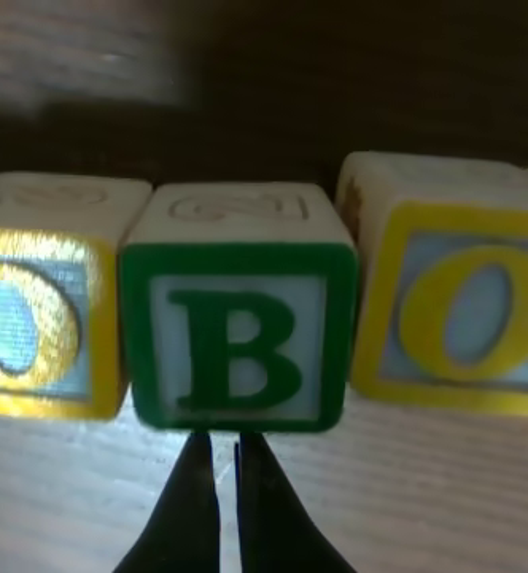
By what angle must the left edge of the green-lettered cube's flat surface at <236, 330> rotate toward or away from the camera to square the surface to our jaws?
Turn it toward the camera by 3 deg
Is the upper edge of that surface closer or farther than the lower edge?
Closer
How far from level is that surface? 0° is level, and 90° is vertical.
2 deg
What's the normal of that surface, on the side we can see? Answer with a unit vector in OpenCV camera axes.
x=0.03, y=0.39, z=-0.92
